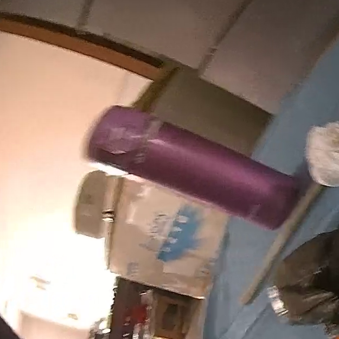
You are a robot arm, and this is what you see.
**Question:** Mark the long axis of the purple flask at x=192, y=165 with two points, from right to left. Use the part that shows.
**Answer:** x=292, y=209 and x=94, y=125

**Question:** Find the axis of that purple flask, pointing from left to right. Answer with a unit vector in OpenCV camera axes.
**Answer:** (0.92, 0.39, 0.05)

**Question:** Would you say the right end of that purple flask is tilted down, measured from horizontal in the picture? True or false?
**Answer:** true

